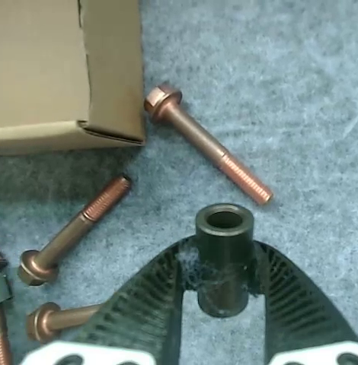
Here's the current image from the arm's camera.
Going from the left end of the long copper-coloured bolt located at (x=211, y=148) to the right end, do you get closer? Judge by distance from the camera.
Yes.
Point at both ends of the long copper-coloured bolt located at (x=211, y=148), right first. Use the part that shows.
(x=268, y=200) and (x=150, y=92)
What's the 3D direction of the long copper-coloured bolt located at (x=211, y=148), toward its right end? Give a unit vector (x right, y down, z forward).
x=0.72, y=0.68, z=-0.17
